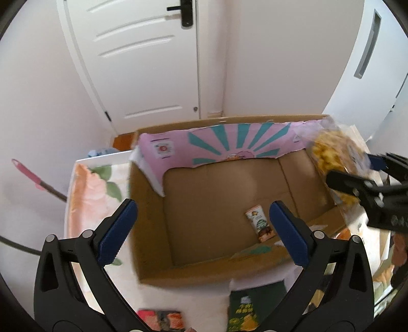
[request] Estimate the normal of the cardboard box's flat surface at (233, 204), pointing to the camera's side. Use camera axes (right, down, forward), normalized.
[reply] [0.00, -0.50, -0.87]
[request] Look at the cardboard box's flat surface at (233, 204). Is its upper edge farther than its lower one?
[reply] Yes.
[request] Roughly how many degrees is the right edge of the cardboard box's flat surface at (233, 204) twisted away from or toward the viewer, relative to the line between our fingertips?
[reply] Toward the viewer by 1 degree.
